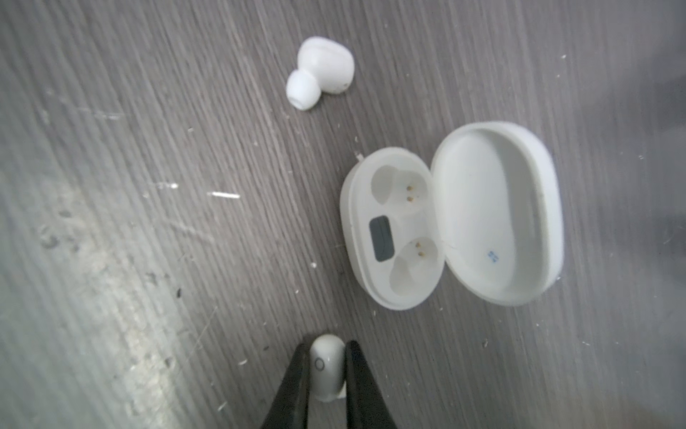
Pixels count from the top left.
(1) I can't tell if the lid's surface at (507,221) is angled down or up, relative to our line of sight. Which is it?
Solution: Down.
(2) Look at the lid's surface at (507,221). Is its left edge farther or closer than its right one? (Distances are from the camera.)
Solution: Farther.
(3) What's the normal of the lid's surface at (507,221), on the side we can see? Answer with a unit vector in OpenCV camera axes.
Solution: (-0.87, 0.25, -0.42)
